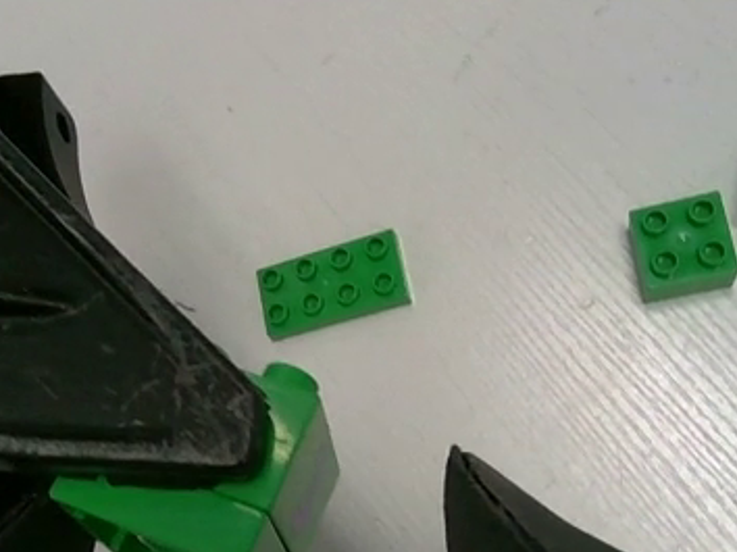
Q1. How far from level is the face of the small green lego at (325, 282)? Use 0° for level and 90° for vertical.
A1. 2°.

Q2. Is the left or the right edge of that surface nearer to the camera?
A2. The right edge.

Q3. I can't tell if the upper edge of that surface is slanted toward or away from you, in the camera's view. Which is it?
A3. Away from me.

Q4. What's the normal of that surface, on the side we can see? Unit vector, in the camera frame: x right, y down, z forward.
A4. (-0.27, -0.26, -0.93)

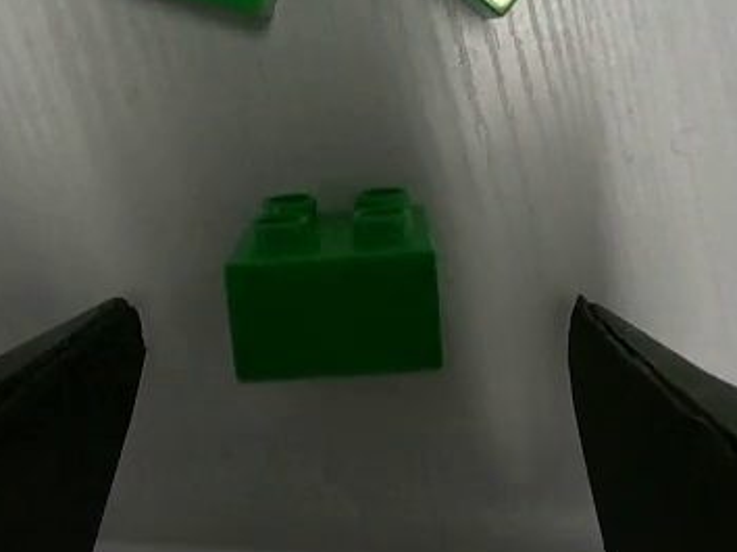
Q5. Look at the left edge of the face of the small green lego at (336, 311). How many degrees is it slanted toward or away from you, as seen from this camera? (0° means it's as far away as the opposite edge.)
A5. Away from me by 3°.

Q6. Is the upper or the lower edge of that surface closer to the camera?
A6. The upper edge.

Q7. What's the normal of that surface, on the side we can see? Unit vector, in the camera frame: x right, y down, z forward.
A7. (-0.01, 0.30, -0.95)

